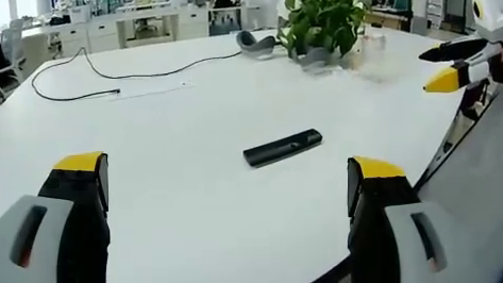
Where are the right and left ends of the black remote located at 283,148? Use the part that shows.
321,133 and 245,160
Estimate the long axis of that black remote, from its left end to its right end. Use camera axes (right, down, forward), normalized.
x=0.92, y=-0.26, z=0.31
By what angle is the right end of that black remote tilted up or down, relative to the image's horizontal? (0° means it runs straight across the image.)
Up by 19 degrees.
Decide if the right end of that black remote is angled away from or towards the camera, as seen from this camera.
Away from the camera.
